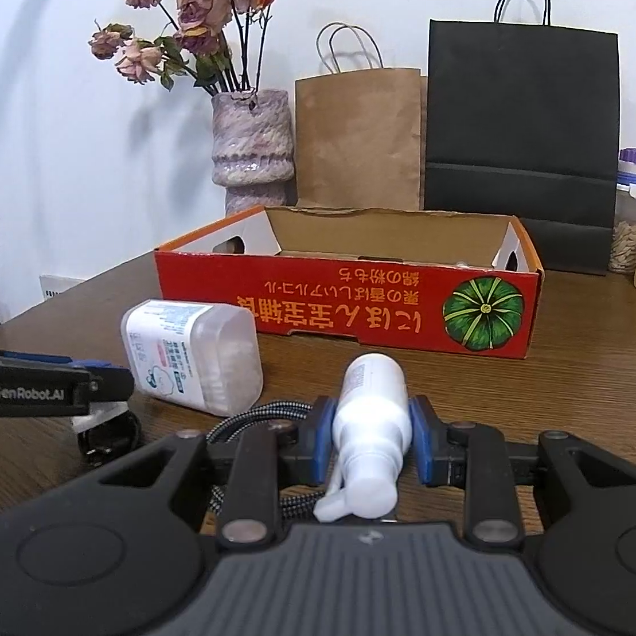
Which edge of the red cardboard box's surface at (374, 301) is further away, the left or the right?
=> left
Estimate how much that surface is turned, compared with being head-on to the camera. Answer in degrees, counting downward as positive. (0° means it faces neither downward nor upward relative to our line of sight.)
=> 25
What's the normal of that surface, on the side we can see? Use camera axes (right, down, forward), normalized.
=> (-0.33, 0.45, -0.83)
